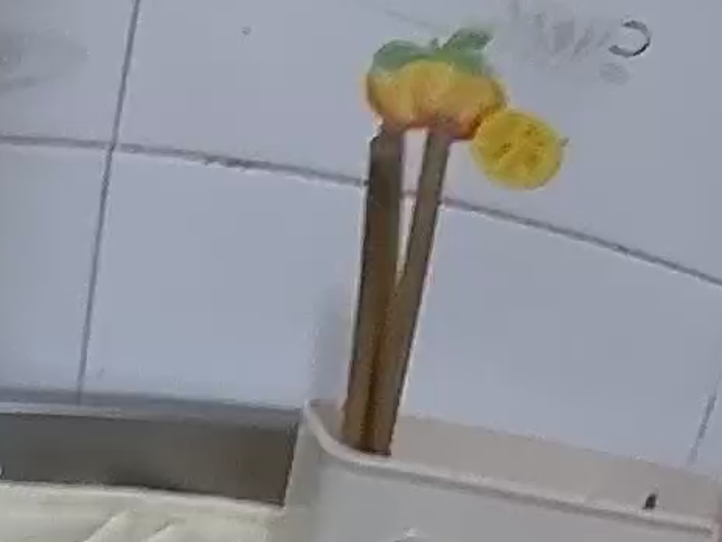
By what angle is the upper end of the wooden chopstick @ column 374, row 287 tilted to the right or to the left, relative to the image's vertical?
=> To the right by 7 deg.
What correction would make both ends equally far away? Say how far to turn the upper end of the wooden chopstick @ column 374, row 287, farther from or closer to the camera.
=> Turn it farther from the camera by 29 deg.
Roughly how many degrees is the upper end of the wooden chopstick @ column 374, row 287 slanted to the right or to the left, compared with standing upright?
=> To the left by 5 deg.
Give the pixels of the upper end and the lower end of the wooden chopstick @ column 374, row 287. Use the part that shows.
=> column 393, row 128 and column 353, row 448
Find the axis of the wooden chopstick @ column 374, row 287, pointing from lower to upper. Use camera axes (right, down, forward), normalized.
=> x=0.11, y=-0.88, z=-0.46
